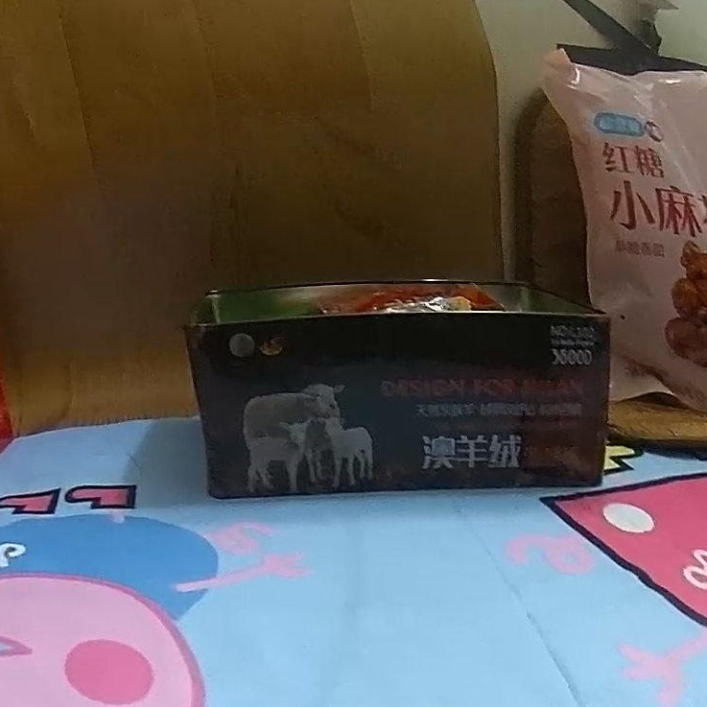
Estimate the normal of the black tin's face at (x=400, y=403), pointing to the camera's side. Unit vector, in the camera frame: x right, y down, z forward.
x=0.12, y=0.20, z=-0.97
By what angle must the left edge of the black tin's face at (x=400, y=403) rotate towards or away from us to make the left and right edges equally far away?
turn it away from us by 11°
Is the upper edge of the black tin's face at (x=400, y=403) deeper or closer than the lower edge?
closer
